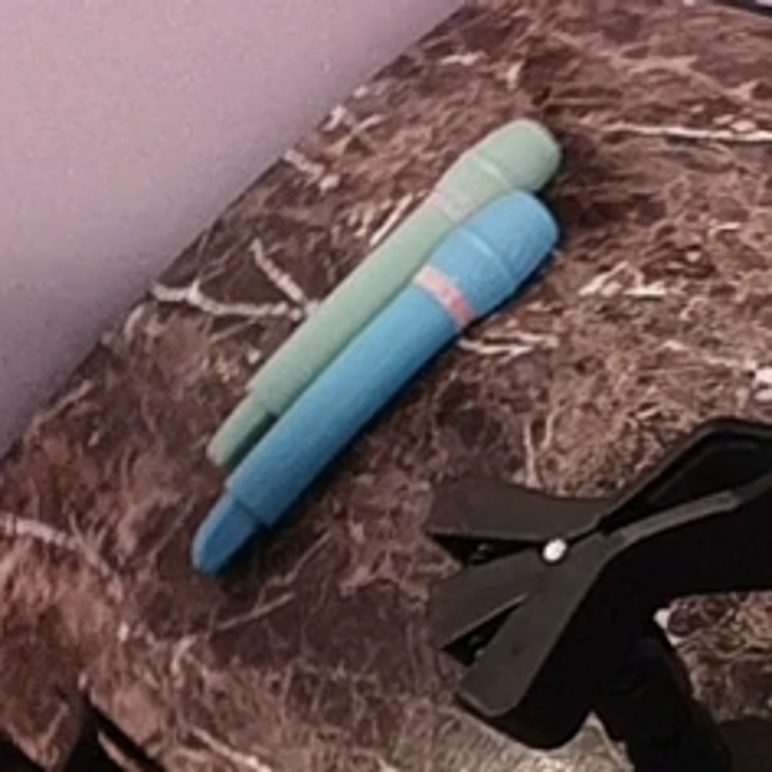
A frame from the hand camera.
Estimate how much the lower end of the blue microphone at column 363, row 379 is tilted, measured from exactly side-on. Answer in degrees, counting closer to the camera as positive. 7
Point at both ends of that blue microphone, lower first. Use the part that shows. column 197, row 567 and column 545, row 207
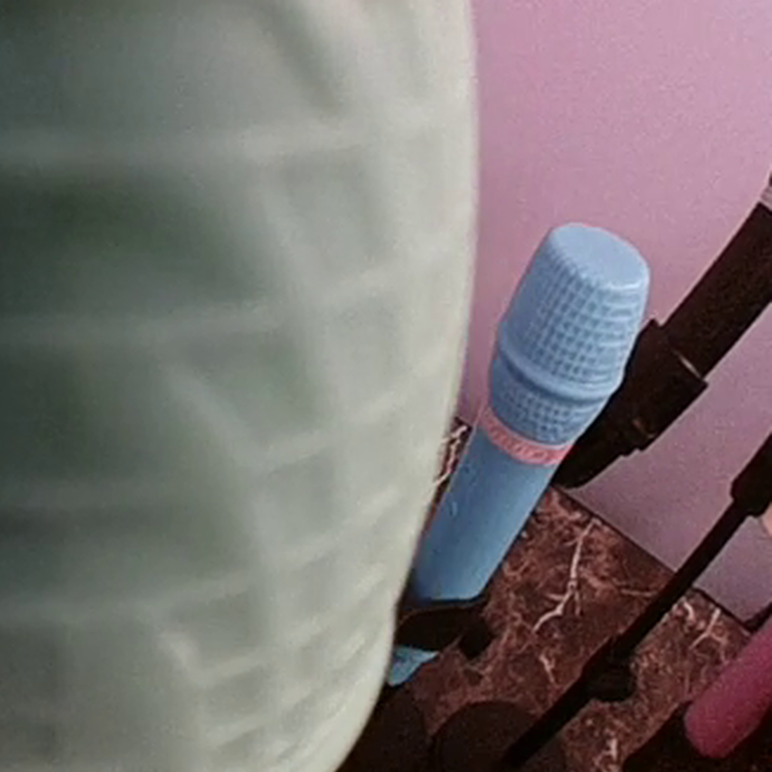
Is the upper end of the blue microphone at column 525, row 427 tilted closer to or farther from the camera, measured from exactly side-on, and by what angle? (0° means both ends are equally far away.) 43° closer to the camera
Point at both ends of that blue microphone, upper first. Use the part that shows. column 602, row 230 and column 429, row 615
